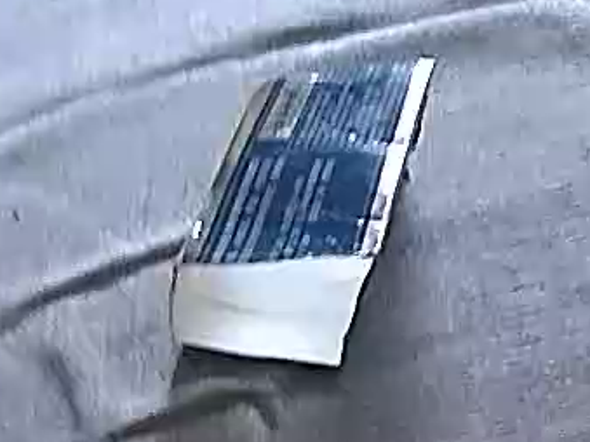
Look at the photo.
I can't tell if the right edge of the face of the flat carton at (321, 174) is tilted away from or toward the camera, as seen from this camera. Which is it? Toward.
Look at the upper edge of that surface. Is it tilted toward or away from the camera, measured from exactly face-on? Away.
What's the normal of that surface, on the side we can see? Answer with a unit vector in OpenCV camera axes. (-0.22, -0.76, -0.62)
